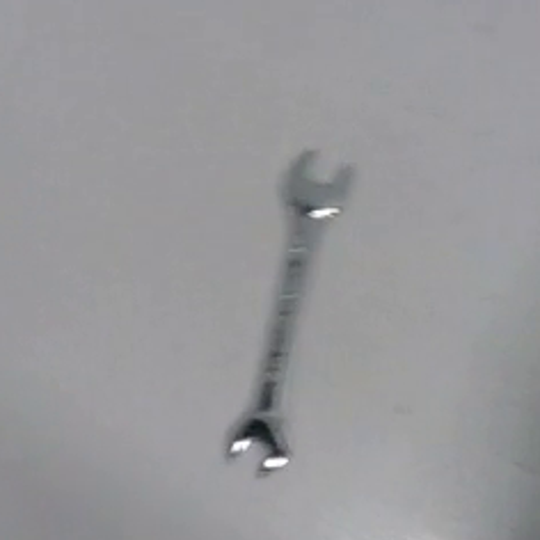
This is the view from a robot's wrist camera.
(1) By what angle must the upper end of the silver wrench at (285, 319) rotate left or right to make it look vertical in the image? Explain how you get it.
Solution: Ends: upper (324, 154); lower (249, 472)
Result: turn it 13° left
